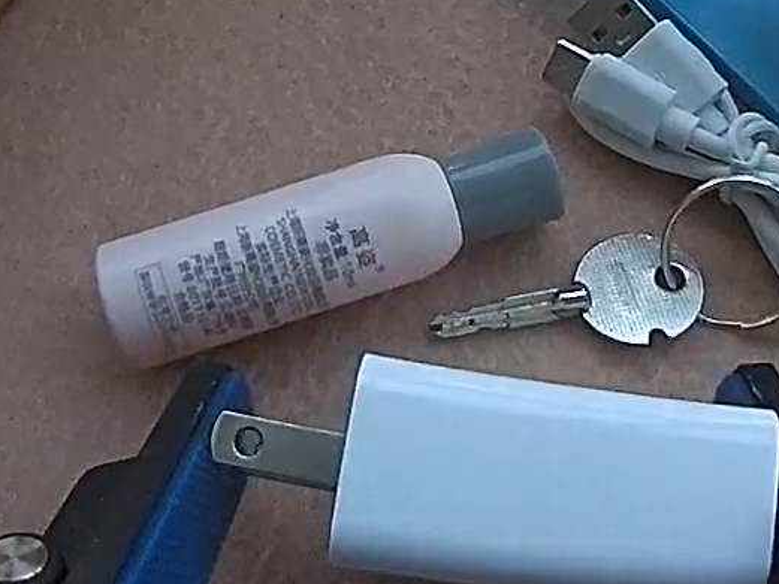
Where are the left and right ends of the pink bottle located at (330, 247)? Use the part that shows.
(105, 325) and (556, 166)
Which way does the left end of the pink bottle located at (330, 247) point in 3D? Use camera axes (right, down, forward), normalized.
[-0.93, 0.34, -0.12]
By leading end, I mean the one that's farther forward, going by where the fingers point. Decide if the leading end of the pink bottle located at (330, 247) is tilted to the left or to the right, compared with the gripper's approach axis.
right
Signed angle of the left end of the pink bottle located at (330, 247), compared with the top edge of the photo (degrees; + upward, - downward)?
-19
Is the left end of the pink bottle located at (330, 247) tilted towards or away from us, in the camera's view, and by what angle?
5° towards
